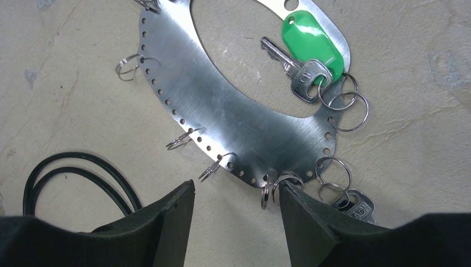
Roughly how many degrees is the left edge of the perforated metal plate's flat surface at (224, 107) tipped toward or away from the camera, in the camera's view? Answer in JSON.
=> {"direction": "away", "degrees": 22}
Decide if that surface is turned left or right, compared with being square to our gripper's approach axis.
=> left
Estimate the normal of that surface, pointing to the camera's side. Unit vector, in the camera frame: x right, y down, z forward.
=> x=-0.33, y=0.11, z=-0.94
